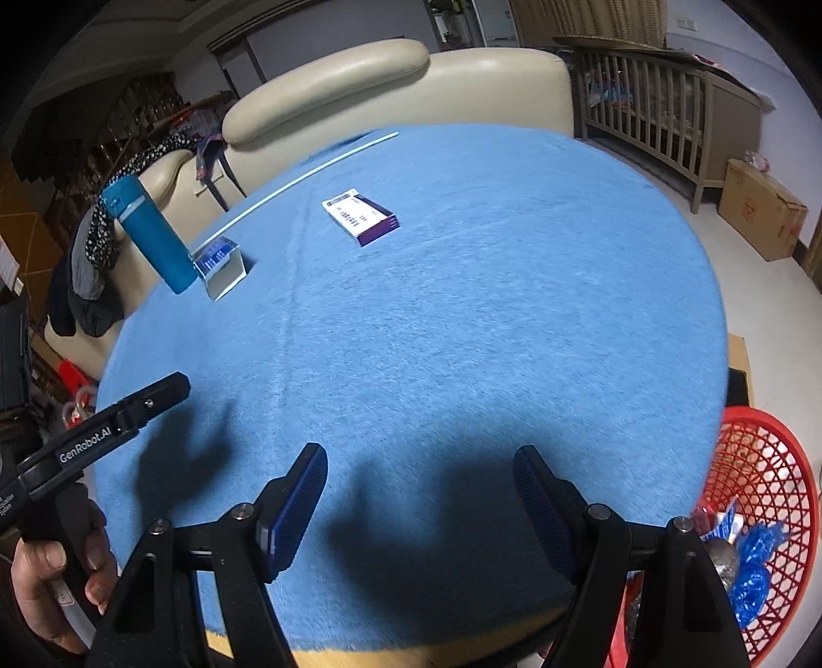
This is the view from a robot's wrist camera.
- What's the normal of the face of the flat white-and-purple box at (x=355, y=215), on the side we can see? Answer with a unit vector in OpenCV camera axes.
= (-0.29, -0.59, -0.75)
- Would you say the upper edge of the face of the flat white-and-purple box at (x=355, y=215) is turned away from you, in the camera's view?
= yes
